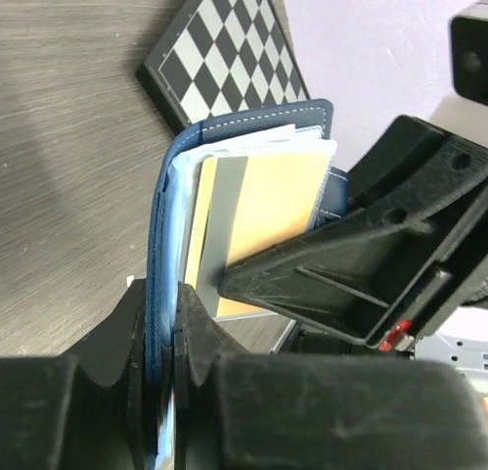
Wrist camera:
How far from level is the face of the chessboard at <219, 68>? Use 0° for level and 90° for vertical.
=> 0 degrees
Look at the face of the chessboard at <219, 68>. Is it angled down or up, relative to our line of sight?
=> up
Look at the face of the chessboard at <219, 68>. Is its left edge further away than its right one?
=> no
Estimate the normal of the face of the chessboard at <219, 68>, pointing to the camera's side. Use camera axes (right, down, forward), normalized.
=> [0.88, -0.08, -0.47]
